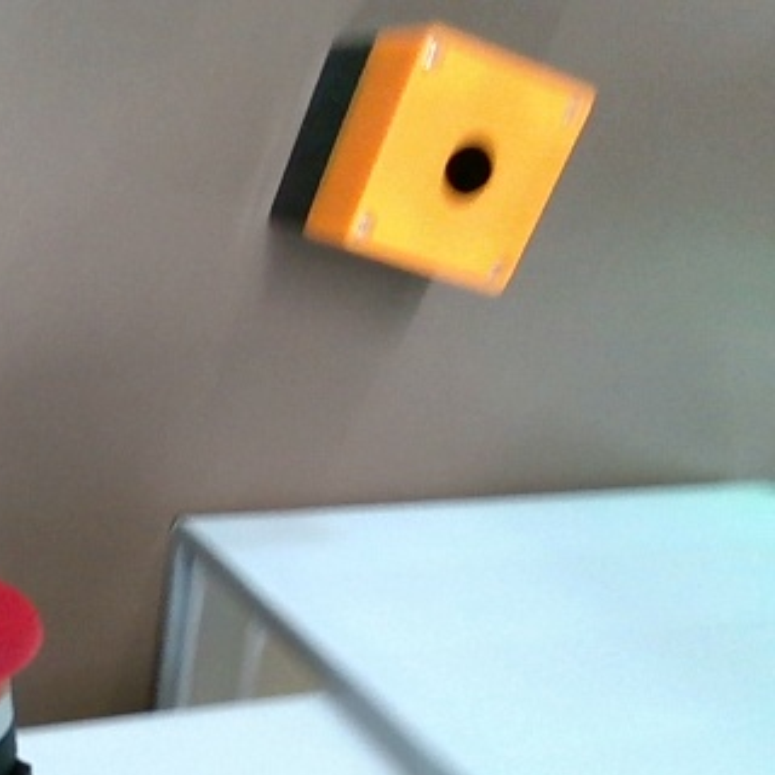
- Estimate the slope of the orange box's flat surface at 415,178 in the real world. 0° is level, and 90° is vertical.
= 2°
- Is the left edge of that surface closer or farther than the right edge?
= Closer
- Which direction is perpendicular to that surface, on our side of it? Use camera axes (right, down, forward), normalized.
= x=0.54, y=0.27, z=-0.80
